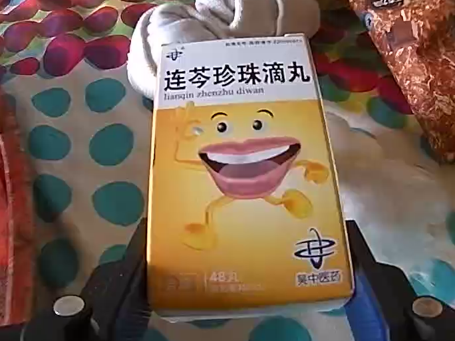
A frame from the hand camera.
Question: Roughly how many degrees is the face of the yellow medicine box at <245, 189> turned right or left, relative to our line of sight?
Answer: 1 degree left

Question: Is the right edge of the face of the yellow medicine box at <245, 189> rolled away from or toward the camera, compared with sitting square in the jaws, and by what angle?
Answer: 1 degree toward

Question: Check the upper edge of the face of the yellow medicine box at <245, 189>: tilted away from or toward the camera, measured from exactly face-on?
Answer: away

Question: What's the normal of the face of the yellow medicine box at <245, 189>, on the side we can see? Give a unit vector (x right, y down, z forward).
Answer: (-0.05, -0.39, -0.92)

